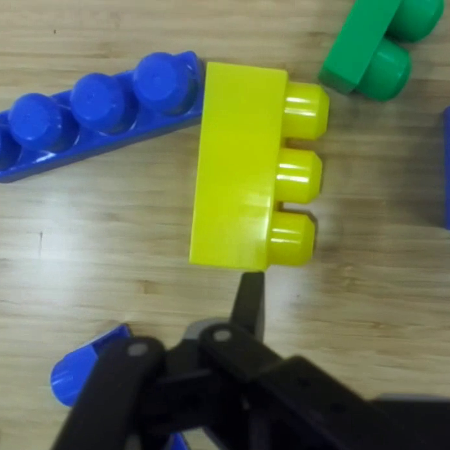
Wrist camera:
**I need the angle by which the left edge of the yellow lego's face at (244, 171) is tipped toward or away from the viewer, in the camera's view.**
Away by 9 deg.

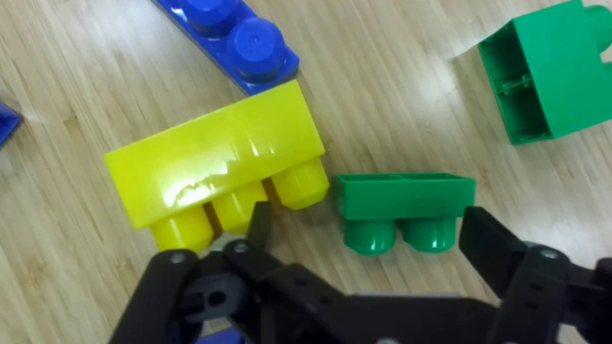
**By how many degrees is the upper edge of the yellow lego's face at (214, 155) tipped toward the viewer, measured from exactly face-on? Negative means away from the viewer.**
-3

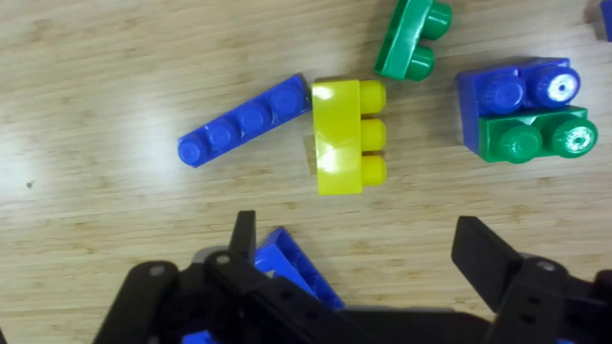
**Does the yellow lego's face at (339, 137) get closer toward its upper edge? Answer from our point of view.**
Yes.

